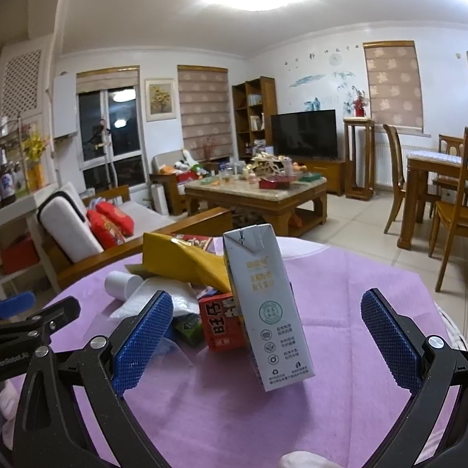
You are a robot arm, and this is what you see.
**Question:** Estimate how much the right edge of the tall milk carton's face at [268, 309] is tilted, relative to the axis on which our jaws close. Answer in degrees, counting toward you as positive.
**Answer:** -7

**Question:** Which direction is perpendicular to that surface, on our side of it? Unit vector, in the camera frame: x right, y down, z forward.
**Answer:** x=0.00, y=-0.28, z=-0.96

